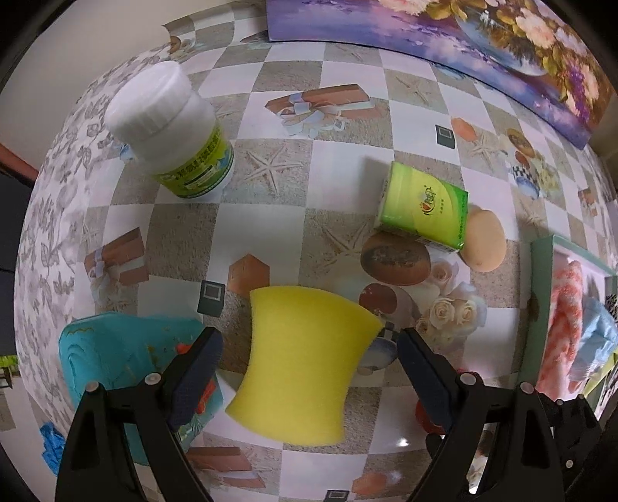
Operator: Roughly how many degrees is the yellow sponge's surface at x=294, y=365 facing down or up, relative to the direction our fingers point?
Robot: up by 24 degrees
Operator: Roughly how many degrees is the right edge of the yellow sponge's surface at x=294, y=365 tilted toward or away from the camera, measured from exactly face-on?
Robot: toward by 4 degrees
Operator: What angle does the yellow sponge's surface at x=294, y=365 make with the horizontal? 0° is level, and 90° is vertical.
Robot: 2 degrees
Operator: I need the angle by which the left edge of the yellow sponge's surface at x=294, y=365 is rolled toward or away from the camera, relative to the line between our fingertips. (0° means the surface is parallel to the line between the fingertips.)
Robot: away by 2 degrees
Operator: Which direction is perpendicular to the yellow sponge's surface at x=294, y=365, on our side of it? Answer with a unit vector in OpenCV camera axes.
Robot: [-0.01, -0.21, -0.98]
